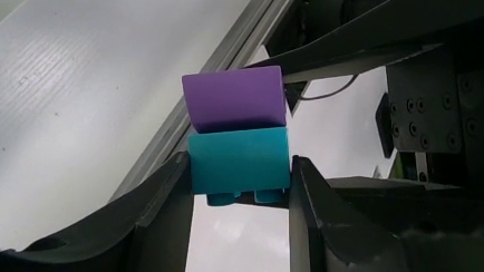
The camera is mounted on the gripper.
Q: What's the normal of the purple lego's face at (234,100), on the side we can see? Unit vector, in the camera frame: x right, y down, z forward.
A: (-0.05, 0.37, -0.93)
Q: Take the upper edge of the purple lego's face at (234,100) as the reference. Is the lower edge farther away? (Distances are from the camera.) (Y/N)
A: Y
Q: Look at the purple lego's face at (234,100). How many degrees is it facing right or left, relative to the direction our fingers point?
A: left by 1 deg
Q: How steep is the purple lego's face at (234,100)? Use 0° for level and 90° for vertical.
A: 57 deg
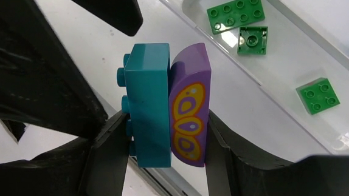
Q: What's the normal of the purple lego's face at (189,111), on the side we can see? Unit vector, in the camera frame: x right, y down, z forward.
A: (-0.04, 0.56, -0.83)
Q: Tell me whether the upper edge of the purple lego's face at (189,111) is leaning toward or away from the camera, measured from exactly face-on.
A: toward
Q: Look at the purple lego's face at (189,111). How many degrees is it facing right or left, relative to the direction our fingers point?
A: left by 2 deg
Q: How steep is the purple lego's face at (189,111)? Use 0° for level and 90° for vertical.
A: 27 deg
